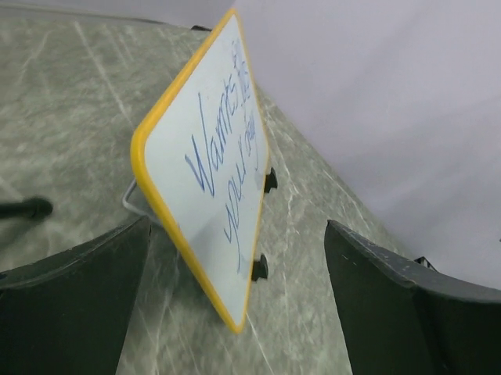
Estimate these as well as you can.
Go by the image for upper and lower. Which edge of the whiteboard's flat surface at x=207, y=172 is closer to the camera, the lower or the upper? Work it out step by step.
Normal (right, down, forward): (0.96, -0.09, -0.25)
Result: lower
